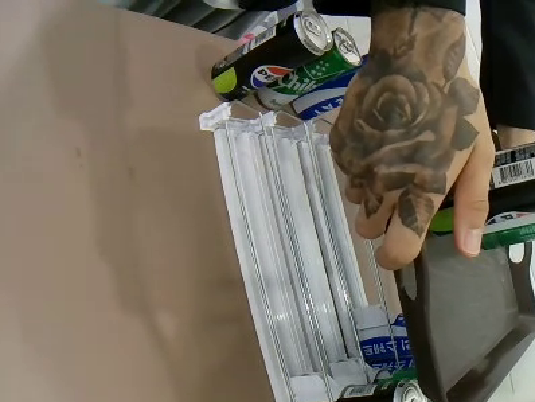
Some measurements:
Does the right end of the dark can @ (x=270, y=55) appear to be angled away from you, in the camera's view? No
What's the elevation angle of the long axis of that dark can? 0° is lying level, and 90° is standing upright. 87 deg
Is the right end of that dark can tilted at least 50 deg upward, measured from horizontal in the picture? No
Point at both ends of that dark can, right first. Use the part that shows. (x=326, y=23) and (x=215, y=90)
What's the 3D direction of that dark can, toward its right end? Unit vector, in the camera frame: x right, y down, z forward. [0.72, -0.32, -0.62]
